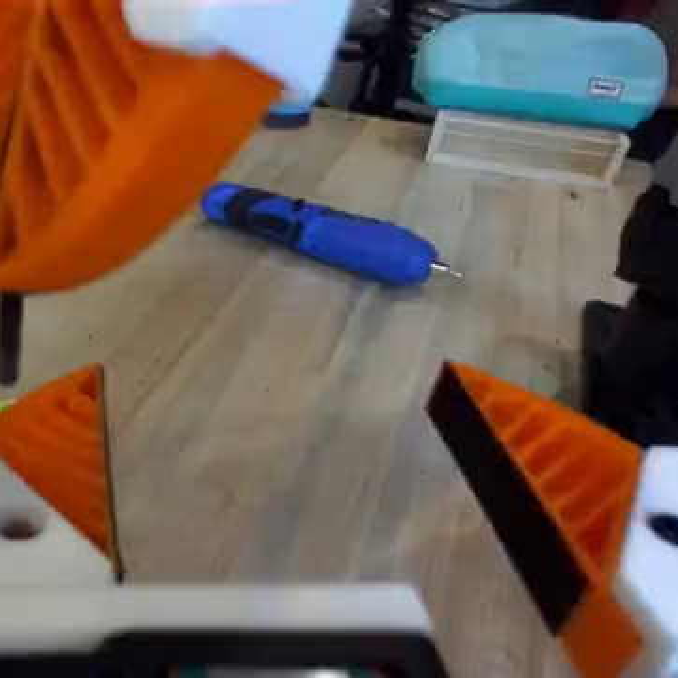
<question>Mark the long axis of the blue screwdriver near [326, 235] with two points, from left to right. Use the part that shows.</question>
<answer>[203, 194] and [459, 279]</answer>
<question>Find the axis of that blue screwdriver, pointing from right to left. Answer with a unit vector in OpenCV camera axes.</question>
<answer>[-0.88, -0.39, 0.27]</answer>
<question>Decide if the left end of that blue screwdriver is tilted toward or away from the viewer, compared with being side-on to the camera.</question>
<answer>away</answer>
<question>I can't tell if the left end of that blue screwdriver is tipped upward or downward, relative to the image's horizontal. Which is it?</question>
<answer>up</answer>
